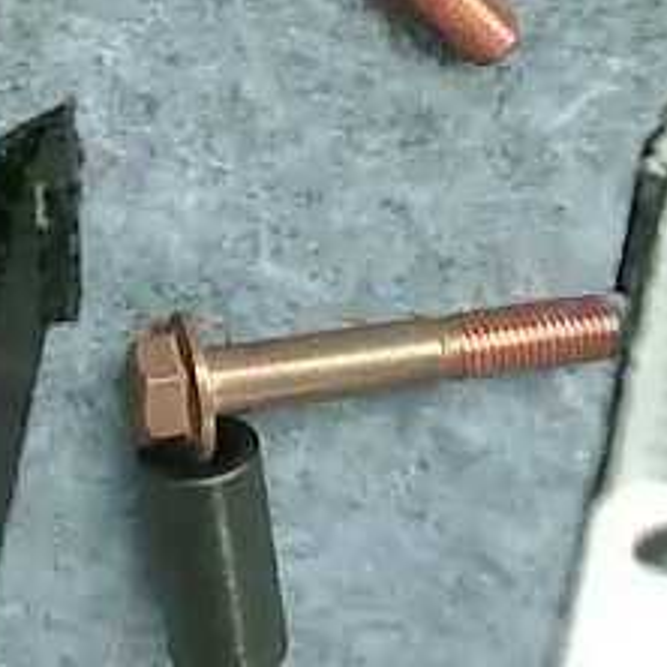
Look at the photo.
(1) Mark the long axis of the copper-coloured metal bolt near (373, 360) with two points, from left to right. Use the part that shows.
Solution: (130, 397) and (626, 323)
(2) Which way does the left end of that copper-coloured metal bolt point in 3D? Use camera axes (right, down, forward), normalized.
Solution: x=-0.94, y=0.15, z=-0.29
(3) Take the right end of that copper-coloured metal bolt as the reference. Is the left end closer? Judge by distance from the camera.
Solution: yes
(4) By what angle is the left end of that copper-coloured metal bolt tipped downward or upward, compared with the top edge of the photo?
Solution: downward by 8 deg
